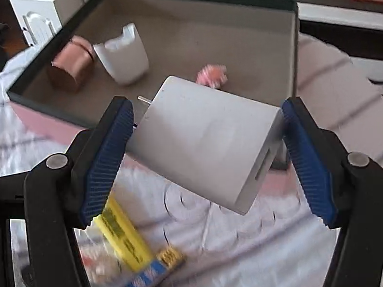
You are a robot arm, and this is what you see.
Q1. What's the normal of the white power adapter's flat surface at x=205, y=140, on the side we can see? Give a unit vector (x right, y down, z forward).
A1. x=-0.32, y=-0.29, z=-0.90

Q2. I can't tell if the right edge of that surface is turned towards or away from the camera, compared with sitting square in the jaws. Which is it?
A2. Towards the camera.

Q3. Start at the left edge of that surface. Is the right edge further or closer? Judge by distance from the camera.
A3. Closer.

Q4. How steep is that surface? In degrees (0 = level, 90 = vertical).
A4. 20°.

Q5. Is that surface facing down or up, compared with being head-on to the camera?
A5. Up.

